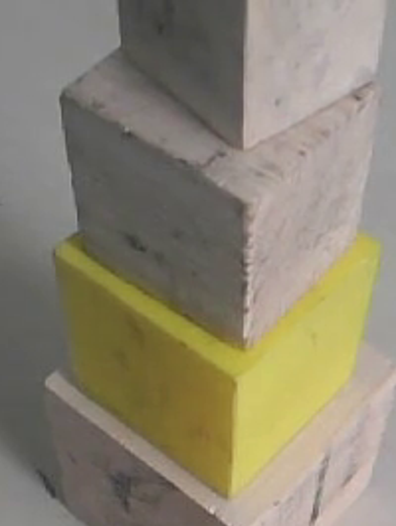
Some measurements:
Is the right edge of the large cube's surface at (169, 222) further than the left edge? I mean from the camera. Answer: No
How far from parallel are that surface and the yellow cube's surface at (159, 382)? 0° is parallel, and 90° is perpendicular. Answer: 2 degrees
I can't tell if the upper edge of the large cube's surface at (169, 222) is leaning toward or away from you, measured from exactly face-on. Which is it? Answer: Toward
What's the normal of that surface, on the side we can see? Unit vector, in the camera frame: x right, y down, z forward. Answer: [-0.62, 0.56, -0.55]
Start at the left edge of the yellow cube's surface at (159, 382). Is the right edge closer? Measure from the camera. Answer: Yes
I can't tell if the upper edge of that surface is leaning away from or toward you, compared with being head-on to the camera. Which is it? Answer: Toward
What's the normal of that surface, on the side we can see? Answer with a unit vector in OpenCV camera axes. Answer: [-0.65, 0.54, -0.53]
